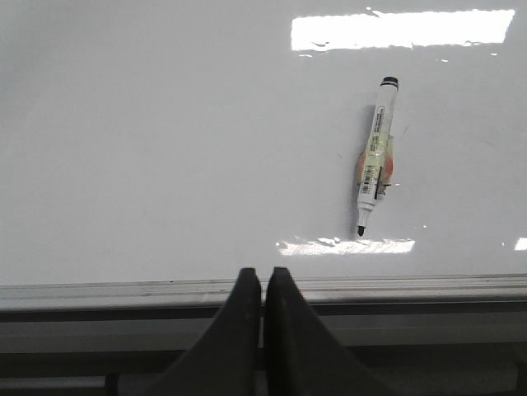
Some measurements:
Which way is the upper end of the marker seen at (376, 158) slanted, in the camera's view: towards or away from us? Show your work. Ends: upper (391, 77); lower (361, 235)
Axis, lower to upper (right, down, forward): [0.23, -0.96, 0.17]
Result: away
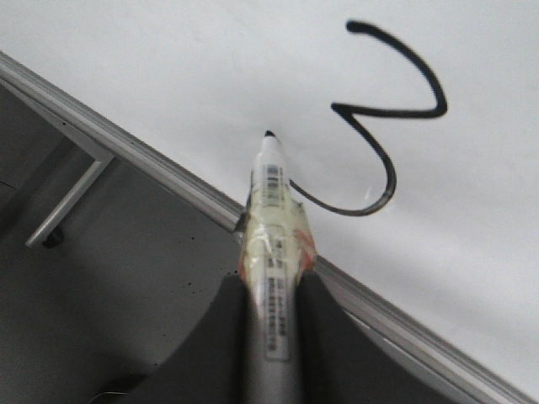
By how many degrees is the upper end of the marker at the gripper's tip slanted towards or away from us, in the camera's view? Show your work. Ends: upper (271, 131); lower (275, 403)
Axis, lower to upper (right, down, forward): [0.00, -0.60, 0.80]
Result: away by 51 degrees
